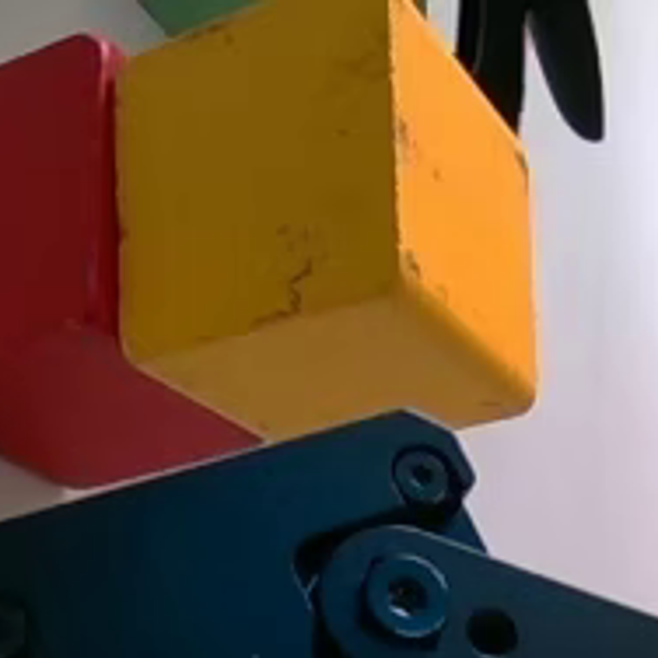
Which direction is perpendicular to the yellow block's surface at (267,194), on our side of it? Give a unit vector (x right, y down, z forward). x=-0.47, y=-0.37, z=-0.80
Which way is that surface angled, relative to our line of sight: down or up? up
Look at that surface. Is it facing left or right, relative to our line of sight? left
